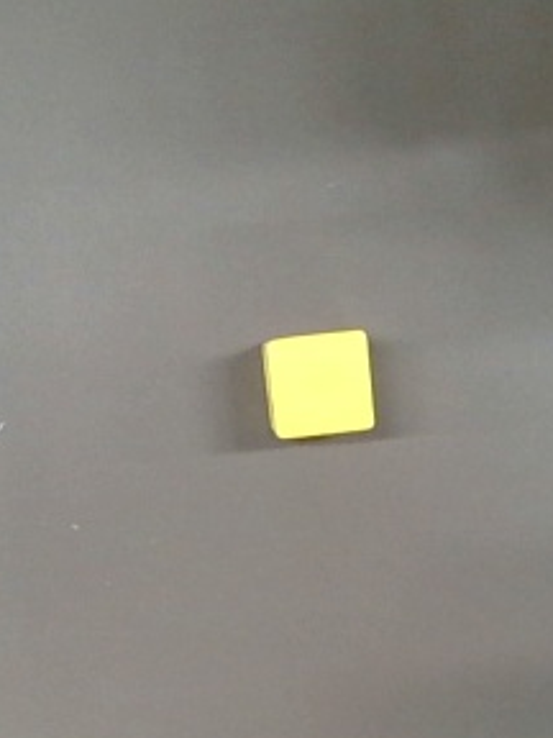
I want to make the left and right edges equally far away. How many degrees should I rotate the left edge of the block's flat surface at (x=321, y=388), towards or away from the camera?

Turn it 6 degrees away from the camera

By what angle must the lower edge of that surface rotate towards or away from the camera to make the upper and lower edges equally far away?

Turn it 7 degrees towards the camera

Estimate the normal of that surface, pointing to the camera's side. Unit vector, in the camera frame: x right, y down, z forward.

x=0.05, y=0.11, z=-0.99

